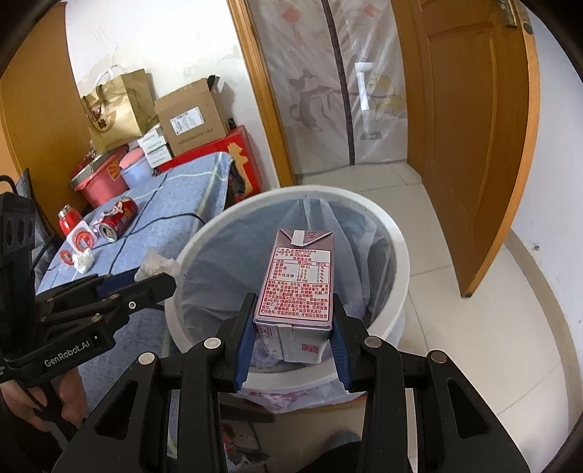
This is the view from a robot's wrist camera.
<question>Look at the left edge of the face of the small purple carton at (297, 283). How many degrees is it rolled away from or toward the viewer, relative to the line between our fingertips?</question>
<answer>3° away</answer>
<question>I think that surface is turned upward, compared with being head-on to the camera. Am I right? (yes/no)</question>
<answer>yes</answer>
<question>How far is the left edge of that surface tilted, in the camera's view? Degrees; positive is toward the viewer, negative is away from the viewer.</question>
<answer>-2</answer>
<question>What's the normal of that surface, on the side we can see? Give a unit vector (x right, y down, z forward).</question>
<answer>[-0.05, -0.75, -0.65]</answer>
